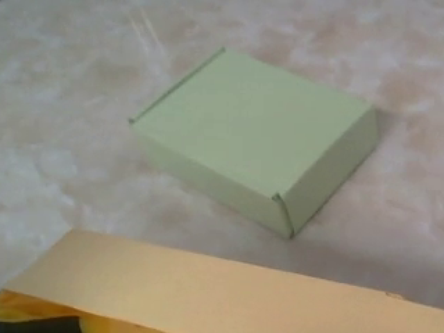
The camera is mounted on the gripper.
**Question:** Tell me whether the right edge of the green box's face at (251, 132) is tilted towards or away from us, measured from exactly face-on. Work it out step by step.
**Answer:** Normal (right, down, forward): [-0.30, -0.67, -0.68]
Result: Towards us.

